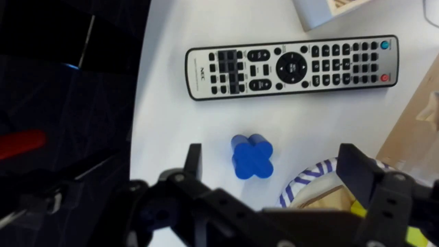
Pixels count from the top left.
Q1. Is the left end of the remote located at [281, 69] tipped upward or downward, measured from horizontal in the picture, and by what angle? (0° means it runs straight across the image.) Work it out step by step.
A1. Ends: left [185, 76]; right [399, 60]
Result: 4 deg down.

